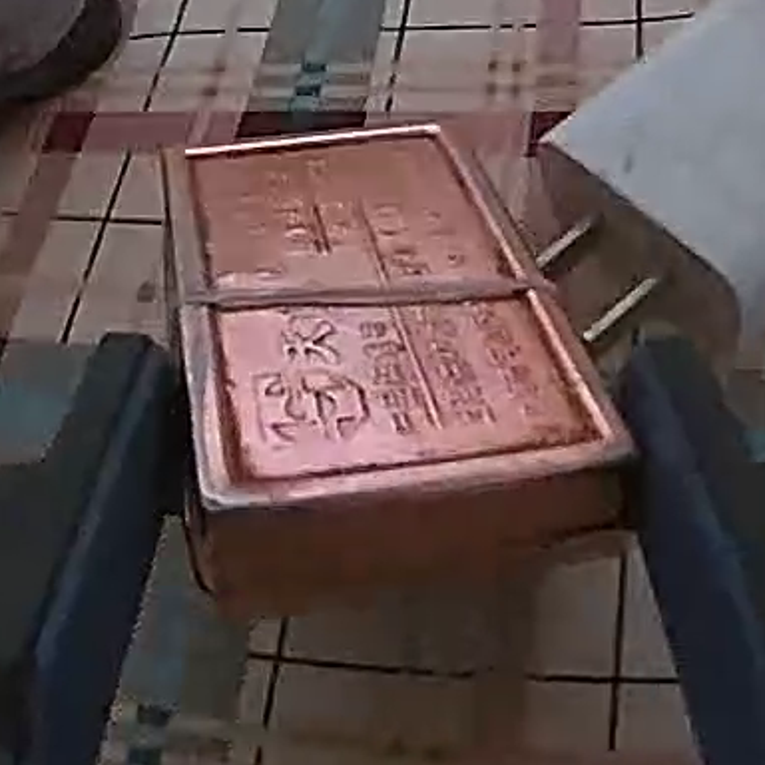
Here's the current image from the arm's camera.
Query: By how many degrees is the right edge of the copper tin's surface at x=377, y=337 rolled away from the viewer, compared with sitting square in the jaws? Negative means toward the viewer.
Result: -3
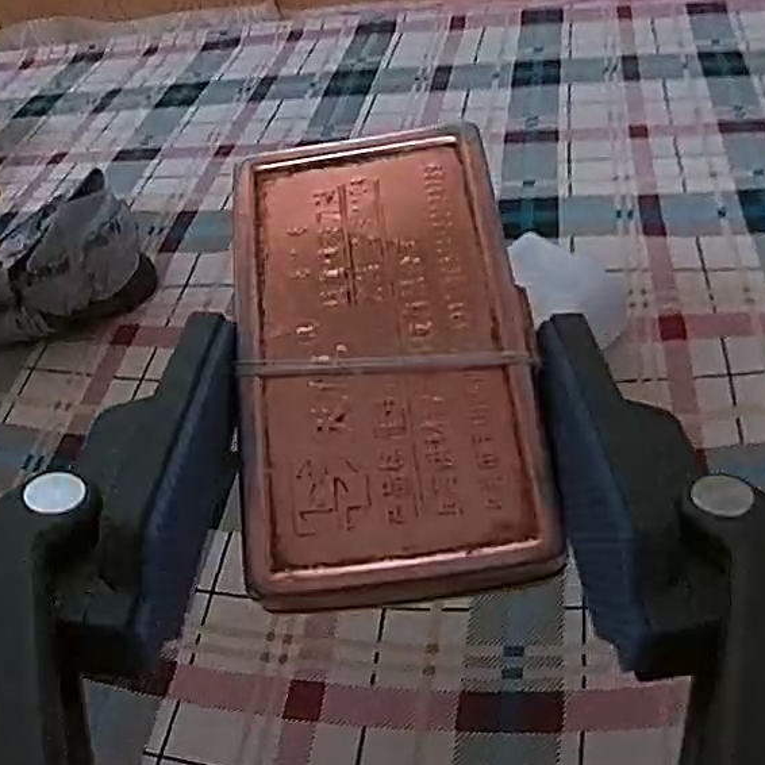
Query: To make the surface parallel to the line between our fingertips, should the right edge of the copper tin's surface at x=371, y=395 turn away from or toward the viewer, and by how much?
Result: Turn it 8° away from the viewer
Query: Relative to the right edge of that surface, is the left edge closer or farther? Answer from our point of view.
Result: Farther
